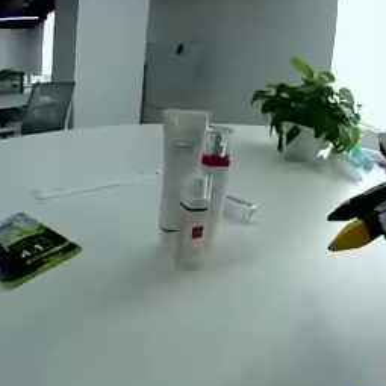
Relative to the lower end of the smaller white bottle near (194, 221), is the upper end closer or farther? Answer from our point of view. Closer
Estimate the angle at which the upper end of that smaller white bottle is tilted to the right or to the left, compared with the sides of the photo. To the right by 3°
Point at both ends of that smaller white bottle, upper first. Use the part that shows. (196, 174) and (191, 269)
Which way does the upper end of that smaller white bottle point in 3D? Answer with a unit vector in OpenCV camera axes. (0.05, -0.95, -0.32)
